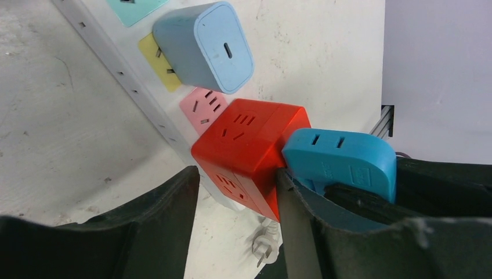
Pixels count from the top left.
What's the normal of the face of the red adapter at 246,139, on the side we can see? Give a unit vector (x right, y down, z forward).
[-0.37, -0.68, -0.63]
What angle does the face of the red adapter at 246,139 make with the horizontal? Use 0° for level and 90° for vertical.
88°
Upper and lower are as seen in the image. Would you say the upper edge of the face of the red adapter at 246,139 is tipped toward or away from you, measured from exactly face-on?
away from me
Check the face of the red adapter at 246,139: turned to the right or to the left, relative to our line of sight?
to the left
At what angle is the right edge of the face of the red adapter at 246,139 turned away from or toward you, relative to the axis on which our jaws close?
toward me by 22°
